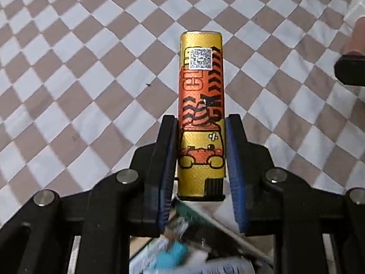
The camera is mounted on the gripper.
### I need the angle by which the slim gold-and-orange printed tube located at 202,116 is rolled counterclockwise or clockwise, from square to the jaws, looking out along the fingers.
0 deg

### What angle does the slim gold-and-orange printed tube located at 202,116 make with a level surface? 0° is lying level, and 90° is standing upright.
7 deg

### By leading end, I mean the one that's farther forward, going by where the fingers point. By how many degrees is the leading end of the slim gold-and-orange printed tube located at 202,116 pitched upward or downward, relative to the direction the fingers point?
upward by 49 deg

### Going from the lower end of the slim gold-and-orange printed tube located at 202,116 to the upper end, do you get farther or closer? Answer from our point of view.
farther

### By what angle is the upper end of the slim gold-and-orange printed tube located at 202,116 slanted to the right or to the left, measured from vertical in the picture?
0 deg

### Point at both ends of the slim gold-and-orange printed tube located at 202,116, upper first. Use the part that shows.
202,31 and 202,201

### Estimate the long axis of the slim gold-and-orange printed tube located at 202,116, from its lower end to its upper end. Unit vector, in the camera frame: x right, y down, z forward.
[0.02, -0.99, 0.14]

